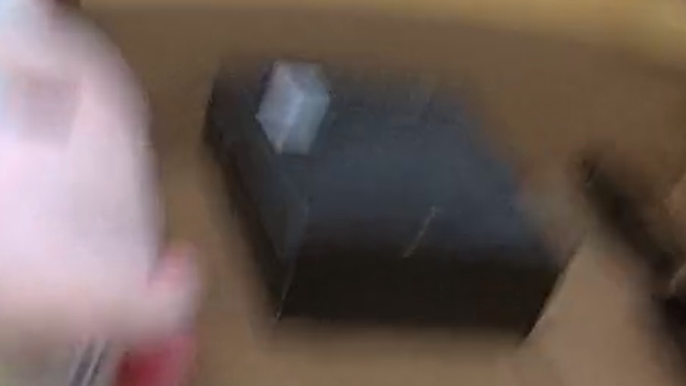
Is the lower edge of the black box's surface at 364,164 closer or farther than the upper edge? Closer.
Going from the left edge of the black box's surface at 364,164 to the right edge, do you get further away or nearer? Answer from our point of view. Further away.
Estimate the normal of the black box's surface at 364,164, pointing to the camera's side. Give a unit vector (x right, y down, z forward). x=0.25, y=-0.79, z=-0.56
